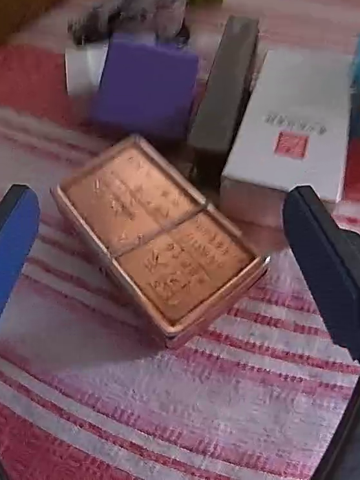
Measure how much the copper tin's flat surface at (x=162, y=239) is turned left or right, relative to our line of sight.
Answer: left by 5°
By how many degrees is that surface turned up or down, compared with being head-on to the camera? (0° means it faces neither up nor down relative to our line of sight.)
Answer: up by 26°
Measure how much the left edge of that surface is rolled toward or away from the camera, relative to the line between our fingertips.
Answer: away by 5°
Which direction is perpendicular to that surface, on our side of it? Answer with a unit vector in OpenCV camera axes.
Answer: (-0.05, -0.44, -0.90)
